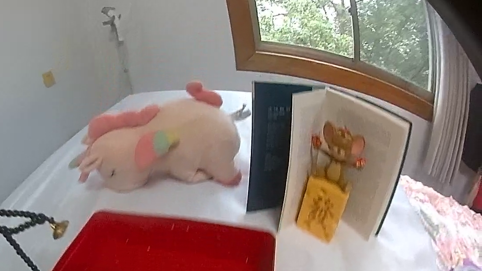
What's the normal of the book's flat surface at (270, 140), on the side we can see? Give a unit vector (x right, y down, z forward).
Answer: [0.34, 0.34, -0.88]
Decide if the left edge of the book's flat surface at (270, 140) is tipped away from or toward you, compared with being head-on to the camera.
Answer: toward me
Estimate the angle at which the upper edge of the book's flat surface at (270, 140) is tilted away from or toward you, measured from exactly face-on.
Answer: toward me by 24°
